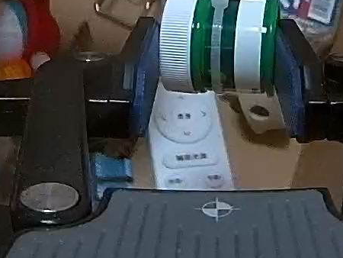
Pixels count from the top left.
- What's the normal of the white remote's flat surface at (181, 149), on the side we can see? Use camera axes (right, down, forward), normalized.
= [-0.03, -0.35, -0.93]
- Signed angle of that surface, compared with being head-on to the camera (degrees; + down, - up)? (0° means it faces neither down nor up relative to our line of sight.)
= -19
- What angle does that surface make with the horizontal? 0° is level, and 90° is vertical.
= 7°.
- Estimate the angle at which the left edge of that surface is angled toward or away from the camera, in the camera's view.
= Away by 1°.
